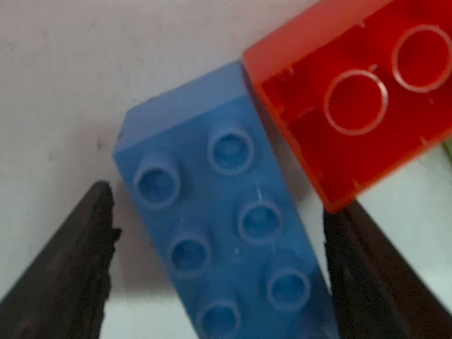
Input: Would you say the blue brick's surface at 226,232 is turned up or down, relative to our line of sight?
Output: Down.
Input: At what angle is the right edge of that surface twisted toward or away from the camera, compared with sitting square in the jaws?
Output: Away from the camera by 3°.
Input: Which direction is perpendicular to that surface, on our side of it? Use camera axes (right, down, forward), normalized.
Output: x=0.08, y=0.51, z=-0.85
